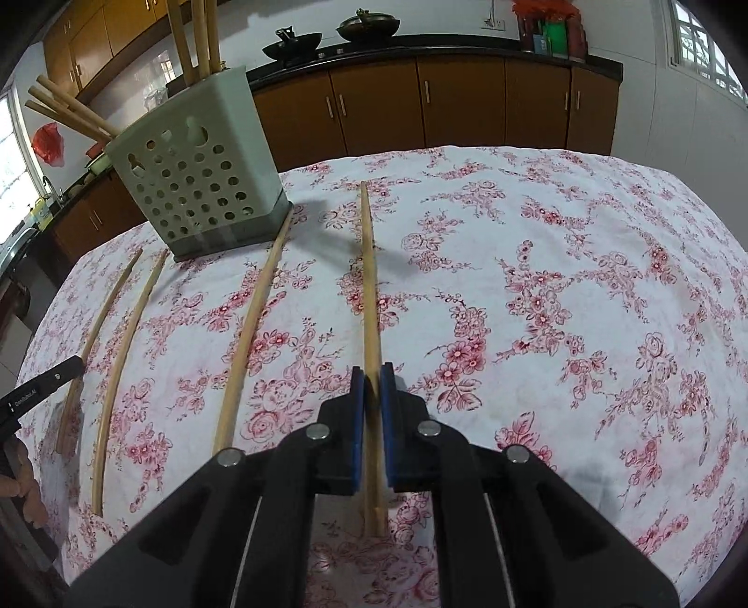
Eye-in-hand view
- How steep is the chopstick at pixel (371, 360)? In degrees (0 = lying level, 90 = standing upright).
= 0 degrees
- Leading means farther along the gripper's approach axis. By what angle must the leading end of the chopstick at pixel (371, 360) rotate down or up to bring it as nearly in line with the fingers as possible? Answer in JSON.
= {"turn": "down", "degrees": 35}
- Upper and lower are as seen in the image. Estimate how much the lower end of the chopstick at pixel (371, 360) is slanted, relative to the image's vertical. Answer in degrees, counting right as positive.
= 2
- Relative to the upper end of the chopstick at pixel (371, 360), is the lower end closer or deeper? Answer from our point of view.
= closer
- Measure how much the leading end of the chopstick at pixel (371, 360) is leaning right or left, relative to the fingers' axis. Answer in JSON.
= {"direction": "left", "degrees": 2}
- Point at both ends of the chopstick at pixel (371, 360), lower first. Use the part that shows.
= (377, 536) and (366, 181)
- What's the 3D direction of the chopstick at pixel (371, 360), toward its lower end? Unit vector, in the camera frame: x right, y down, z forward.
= (0.03, 0.76, -0.65)
